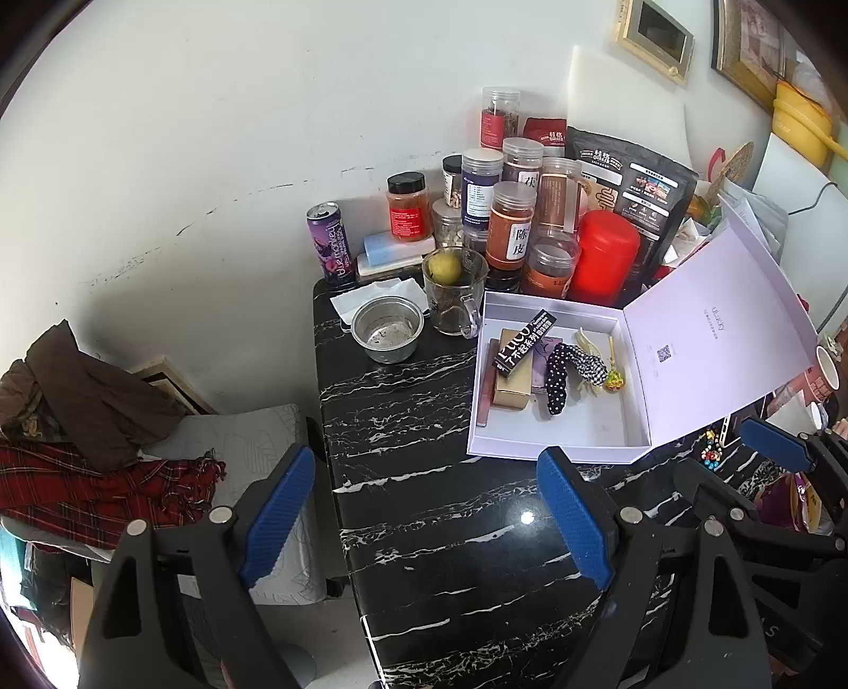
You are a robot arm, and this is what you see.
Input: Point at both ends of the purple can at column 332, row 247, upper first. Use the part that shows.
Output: column 320, row 203 and column 344, row 290
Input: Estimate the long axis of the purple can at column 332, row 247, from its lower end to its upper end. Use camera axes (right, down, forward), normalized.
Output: x=-0.05, y=-0.64, z=-0.77
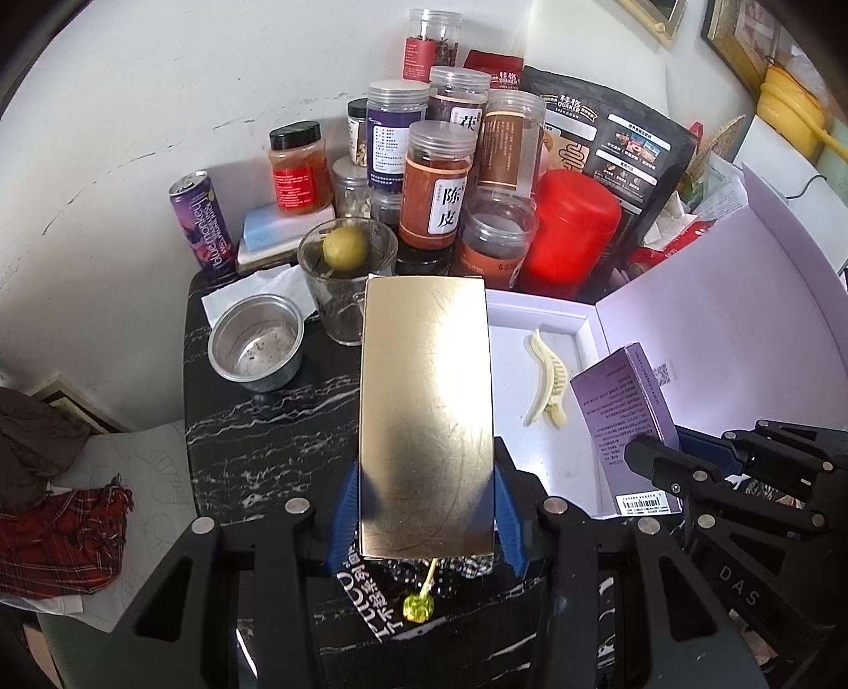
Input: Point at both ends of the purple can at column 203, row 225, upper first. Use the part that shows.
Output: column 186, row 175 and column 223, row 274
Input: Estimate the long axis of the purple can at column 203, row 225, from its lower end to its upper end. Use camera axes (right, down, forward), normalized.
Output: x=0.10, y=-0.58, z=-0.81
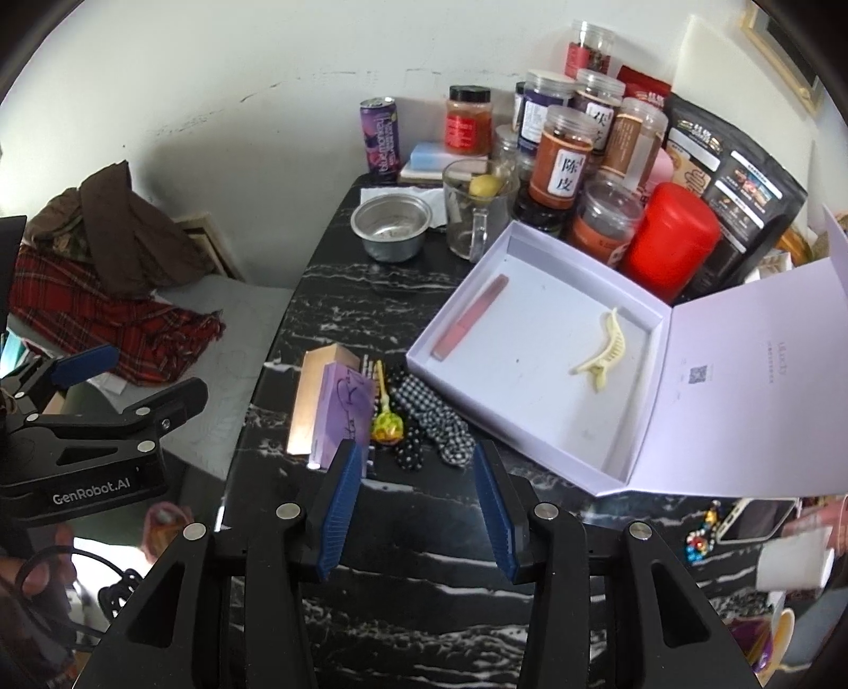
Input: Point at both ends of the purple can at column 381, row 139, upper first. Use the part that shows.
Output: column 374, row 98 and column 387, row 181
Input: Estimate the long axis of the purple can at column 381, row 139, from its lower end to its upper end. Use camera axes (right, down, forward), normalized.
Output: x=-0.06, y=-0.52, z=-0.85
